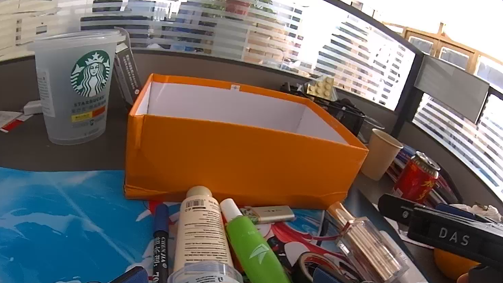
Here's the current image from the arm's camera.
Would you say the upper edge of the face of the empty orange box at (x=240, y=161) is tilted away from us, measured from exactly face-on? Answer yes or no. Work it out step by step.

Normal (right, down, forward): [0.22, 0.42, -0.88]
Result: no

